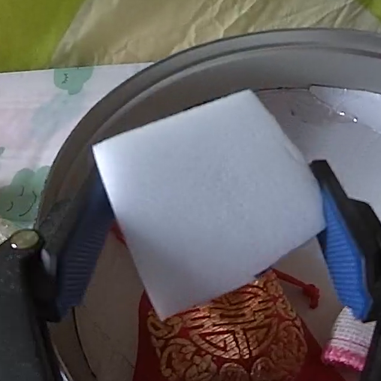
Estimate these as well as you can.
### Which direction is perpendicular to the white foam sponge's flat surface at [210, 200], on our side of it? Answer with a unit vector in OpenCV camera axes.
(0.08, -0.32, -0.94)

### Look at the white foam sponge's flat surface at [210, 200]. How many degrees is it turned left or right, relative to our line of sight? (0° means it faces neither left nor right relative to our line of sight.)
8° right.

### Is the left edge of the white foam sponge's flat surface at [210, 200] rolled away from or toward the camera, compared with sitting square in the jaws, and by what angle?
7° toward the camera.

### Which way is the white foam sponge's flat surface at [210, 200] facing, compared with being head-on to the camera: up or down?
Up.

